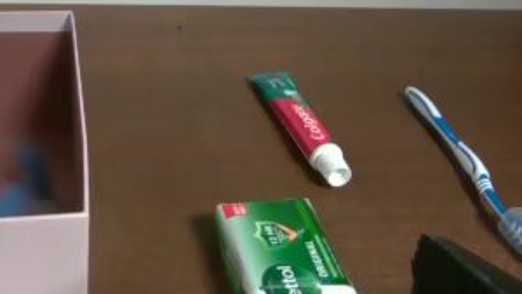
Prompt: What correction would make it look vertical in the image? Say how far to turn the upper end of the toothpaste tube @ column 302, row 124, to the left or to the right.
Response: turn it 34° right

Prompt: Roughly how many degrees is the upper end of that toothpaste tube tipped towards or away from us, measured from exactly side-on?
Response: 51° away

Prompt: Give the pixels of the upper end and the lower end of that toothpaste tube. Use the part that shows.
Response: column 264, row 67 and column 343, row 184

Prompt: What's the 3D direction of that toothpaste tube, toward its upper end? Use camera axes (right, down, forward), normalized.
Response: x=-0.28, y=-0.57, z=0.77

